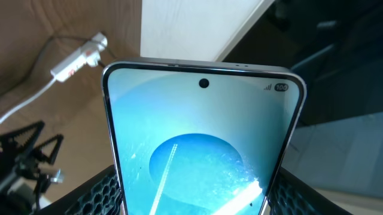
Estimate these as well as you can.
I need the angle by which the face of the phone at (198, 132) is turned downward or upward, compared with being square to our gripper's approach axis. Down by 1 deg.
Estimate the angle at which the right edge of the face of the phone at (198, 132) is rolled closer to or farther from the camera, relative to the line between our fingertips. Closer by 2 deg.
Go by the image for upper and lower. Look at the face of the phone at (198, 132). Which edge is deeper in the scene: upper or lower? Lower.
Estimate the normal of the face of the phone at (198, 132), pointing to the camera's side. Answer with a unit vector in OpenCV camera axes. [-0.04, 0.45, -0.89]
